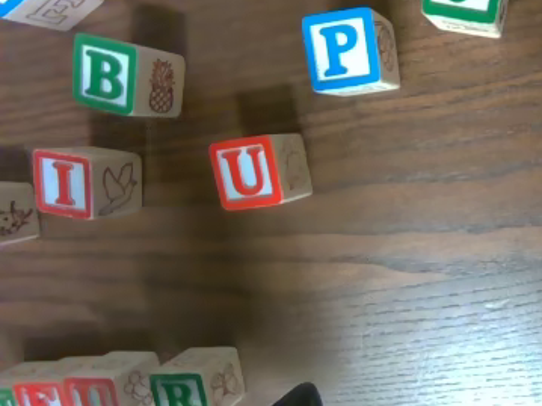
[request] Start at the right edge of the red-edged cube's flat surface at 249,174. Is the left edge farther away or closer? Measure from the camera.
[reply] Farther away
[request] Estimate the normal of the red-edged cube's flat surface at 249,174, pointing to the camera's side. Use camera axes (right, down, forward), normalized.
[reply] x=-0.51, y=0.15, z=-0.85
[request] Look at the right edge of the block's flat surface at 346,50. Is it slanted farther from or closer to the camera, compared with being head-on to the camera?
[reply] Closer
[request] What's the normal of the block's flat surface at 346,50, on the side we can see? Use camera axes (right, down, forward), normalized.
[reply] x=-0.51, y=0.15, z=-0.85
